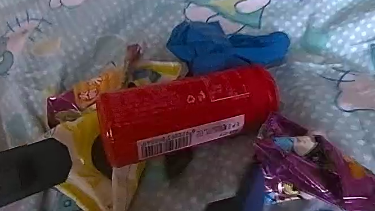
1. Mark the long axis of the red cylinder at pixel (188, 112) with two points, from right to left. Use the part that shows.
(277, 90) and (100, 135)
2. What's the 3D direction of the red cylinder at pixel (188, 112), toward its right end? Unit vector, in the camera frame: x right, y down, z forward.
x=0.92, y=-0.22, z=0.32
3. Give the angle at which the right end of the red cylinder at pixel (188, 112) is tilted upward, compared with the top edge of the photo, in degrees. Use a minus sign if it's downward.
14
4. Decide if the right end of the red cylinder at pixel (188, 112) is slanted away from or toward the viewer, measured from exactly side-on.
away
